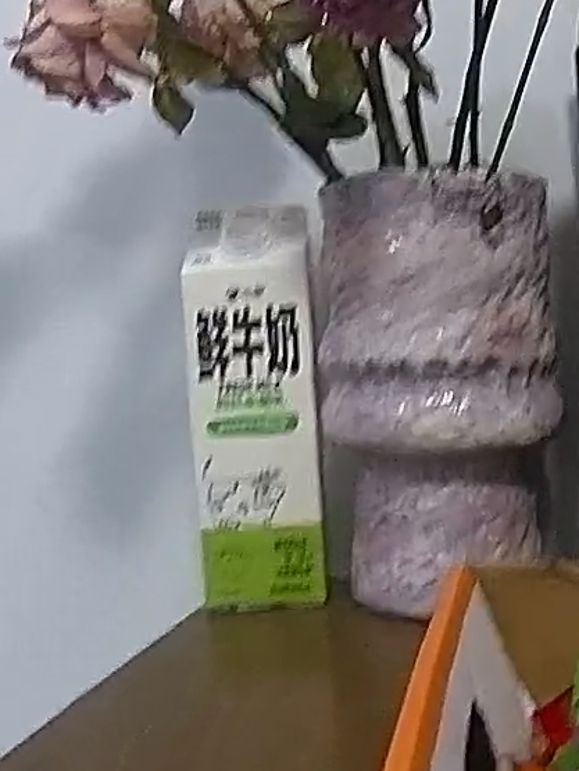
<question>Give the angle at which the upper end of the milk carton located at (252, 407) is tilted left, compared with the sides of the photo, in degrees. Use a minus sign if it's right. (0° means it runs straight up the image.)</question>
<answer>5</answer>
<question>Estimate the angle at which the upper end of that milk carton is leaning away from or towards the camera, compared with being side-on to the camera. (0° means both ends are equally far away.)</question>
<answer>3 deg towards the camera</answer>
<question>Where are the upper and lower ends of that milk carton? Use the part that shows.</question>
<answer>(236, 208) and (271, 607)</answer>
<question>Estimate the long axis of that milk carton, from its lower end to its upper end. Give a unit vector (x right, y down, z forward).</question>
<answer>[-0.09, -1.00, -0.04]</answer>
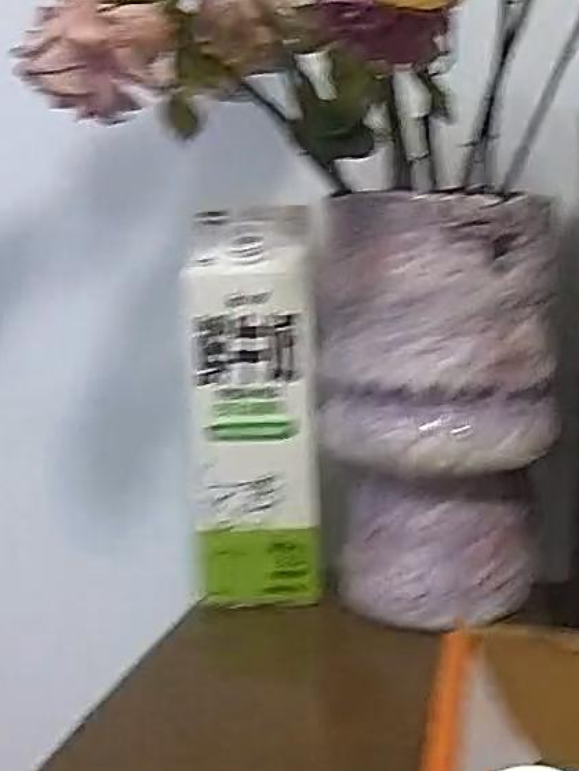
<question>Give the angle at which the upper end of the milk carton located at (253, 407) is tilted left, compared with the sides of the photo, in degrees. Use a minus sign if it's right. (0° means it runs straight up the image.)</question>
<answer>3</answer>
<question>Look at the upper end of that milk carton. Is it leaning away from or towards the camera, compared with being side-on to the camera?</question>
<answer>Towards the camera</answer>
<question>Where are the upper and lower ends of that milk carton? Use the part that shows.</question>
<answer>(245, 208) and (268, 607)</answer>
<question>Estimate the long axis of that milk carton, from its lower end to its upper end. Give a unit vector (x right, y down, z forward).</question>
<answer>[-0.06, -0.99, -0.14]</answer>
